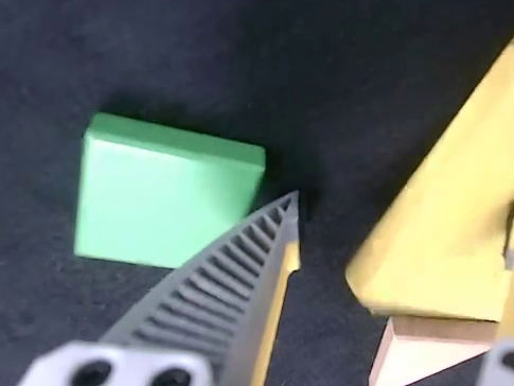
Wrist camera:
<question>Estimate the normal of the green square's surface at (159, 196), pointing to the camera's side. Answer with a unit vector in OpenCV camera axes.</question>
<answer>x=0.02, y=0.68, z=-0.73</answer>
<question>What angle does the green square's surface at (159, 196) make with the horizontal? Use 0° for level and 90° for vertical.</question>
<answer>1 degree</answer>
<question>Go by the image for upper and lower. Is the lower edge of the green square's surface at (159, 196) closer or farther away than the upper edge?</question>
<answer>farther away</answer>
